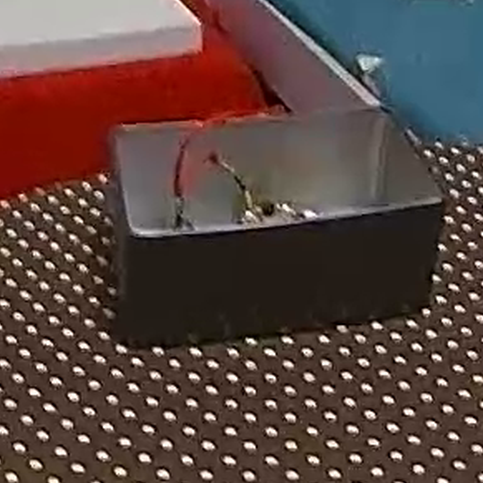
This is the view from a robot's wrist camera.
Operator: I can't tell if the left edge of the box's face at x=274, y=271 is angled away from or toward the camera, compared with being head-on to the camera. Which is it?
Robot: Toward.
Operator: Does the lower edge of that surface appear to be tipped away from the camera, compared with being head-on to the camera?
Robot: Yep.
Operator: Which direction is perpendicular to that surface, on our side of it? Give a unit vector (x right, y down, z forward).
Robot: x=0.20, y=0.59, z=-0.78
